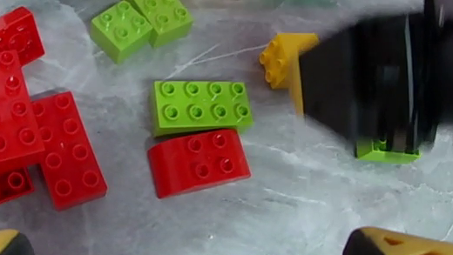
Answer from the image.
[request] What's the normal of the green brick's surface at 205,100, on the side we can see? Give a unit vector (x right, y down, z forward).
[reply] x=0.35, y=-0.38, z=-0.86
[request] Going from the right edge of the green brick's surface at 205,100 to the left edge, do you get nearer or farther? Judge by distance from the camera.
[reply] Nearer
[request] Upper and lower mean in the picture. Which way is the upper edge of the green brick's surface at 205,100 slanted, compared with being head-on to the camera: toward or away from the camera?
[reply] Away
